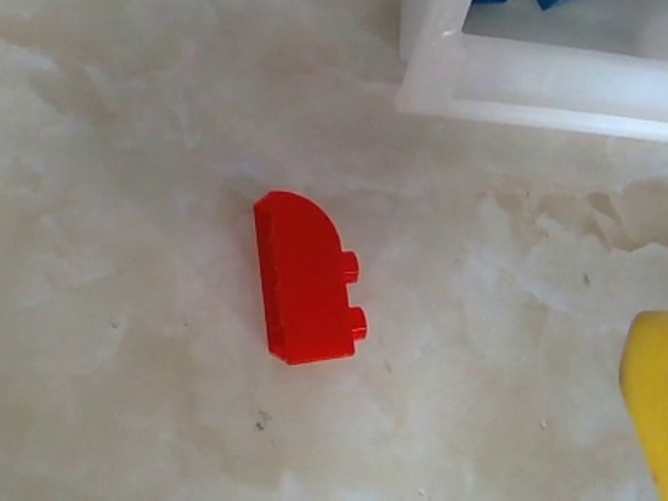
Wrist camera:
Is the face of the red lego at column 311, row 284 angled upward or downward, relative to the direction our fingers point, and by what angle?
41 degrees upward
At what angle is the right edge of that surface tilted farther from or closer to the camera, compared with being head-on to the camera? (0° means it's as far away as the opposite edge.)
8 degrees farther from the camera
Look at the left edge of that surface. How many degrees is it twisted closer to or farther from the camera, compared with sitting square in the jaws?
6 degrees closer to the camera
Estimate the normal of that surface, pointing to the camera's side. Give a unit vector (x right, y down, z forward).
[0.16, -0.04, -0.99]
